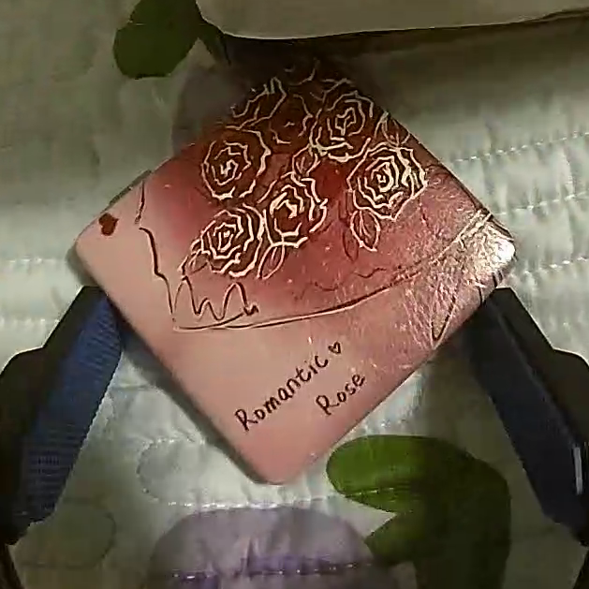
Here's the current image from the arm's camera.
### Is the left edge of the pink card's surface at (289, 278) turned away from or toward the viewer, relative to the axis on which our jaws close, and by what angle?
3° away from the viewer

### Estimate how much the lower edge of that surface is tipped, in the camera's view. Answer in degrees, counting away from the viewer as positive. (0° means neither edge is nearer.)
-11

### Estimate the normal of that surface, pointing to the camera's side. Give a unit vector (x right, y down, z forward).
x=-0.03, y=-0.16, z=-0.99

